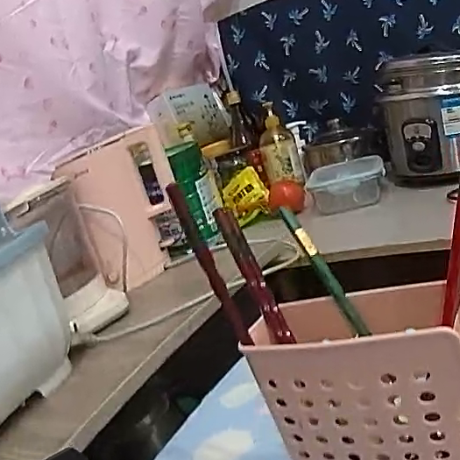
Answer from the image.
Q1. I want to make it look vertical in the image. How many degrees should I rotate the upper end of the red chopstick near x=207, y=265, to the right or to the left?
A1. turn it to the right by 26 deg

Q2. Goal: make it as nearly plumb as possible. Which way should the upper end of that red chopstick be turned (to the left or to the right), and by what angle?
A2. turn it to the right by 6 deg

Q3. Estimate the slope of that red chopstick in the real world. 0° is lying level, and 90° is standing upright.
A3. 83 deg

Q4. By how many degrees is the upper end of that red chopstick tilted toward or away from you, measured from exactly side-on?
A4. toward me by 17 deg

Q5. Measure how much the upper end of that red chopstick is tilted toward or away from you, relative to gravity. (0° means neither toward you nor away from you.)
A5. toward me by 4 deg

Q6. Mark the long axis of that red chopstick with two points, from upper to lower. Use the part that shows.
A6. x=169, y=183 and x=249, y=346

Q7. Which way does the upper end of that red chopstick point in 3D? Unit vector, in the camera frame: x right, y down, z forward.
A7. [-0.41, -0.87, -0.25]

